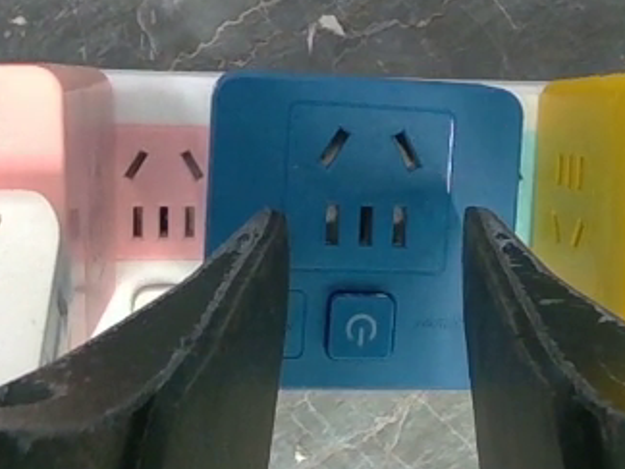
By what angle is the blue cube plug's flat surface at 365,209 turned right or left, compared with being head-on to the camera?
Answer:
Right by 8 deg.
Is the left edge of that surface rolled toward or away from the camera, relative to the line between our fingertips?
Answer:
Toward the camera.
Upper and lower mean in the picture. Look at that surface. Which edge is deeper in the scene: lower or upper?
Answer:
The lower edge.
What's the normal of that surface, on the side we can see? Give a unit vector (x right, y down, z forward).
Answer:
x=0.08, y=0.21, z=-0.98
